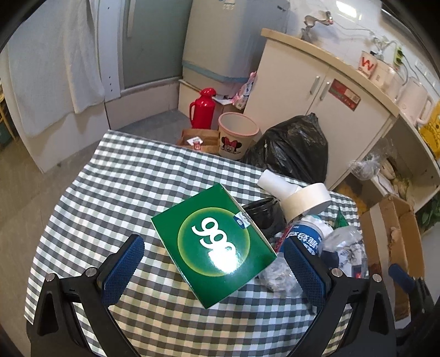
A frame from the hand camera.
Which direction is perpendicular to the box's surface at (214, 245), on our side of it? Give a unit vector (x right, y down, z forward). (0.13, -0.58, -0.80)
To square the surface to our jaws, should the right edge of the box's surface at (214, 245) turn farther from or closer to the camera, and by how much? turn it 5 deg closer to the camera
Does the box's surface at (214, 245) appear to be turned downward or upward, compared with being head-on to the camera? up
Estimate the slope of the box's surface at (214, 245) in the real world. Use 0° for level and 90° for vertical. 5 deg
